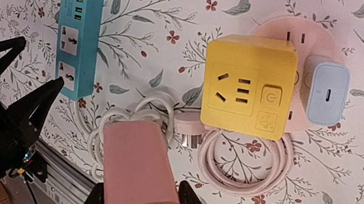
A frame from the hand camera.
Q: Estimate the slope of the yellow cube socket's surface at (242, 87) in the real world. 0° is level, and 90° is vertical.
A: 2 degrees
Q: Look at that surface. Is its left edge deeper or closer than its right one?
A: Deeper
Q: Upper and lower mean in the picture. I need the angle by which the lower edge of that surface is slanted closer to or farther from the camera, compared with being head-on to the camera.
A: Farther by 15 degrees
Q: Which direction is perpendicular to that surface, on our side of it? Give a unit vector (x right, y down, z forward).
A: (-0.42, 0.30, -0.86)
